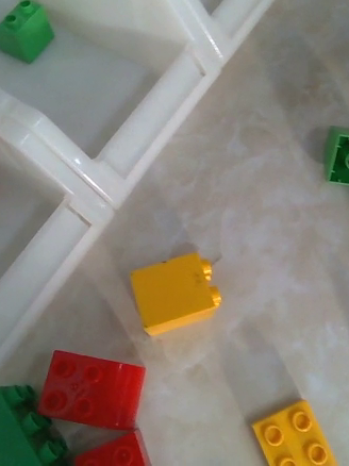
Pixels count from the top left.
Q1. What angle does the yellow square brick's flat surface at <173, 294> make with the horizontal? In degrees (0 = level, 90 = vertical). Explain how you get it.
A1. Normal (right, down, forward): (-0.05, -0.33, -0.94)
Up: (-0.05, -0.33, -0.94)
Result: 0 deg

